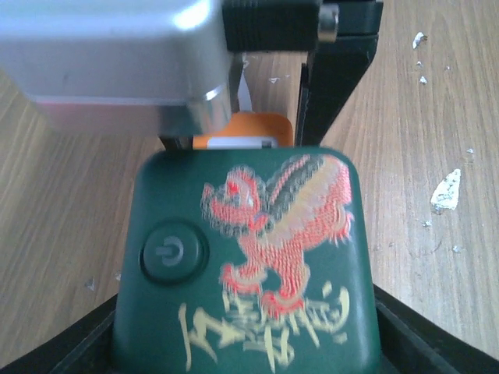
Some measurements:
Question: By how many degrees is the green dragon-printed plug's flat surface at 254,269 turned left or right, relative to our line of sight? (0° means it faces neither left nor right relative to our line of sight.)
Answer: 0 degrees.

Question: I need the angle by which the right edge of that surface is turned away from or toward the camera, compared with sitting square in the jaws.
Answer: Toward by 1 degree.

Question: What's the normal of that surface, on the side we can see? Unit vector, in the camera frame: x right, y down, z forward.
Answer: x=-0.02, y=-0.31, z=-0.95

